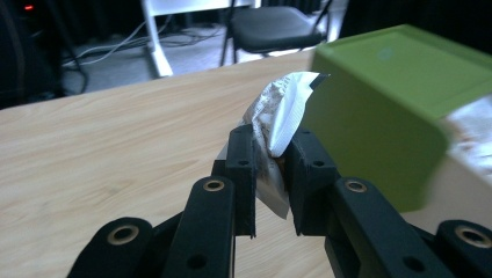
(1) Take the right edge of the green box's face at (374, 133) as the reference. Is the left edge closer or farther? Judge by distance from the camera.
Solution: farther
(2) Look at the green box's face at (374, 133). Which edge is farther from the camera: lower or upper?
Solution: the lower edge
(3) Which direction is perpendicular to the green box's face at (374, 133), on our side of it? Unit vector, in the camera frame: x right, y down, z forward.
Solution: [-0.87, 0.32, -0.38]
